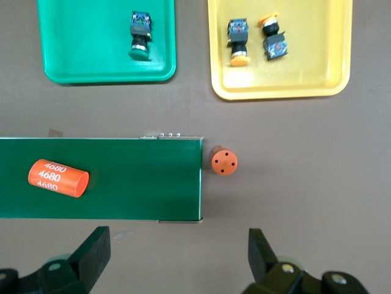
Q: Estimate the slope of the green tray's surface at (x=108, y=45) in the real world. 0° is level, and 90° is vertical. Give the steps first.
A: Normal (right, down, forward): [-0.01, 0.12, -0.99]
Up: [0.00, 0.12, -0.99]
Result: 0°
